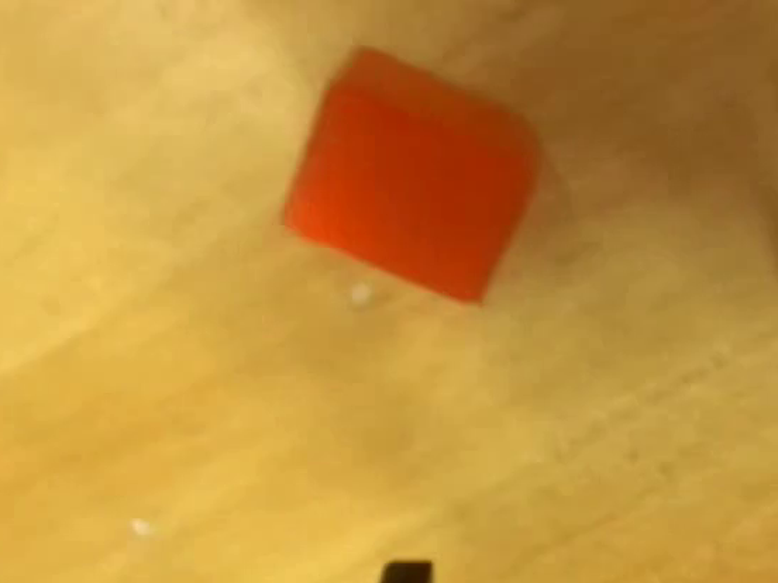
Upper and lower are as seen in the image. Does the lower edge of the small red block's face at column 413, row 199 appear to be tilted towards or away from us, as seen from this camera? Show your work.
Normal (right, down, forward): x=-0.09, y=0.35, z=-0.93
Result: away
